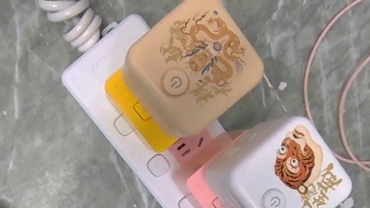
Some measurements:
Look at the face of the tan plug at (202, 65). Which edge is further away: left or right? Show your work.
Normal (right, down, forward): x=0.19, y=-0.10, z=-0.98
Result: right
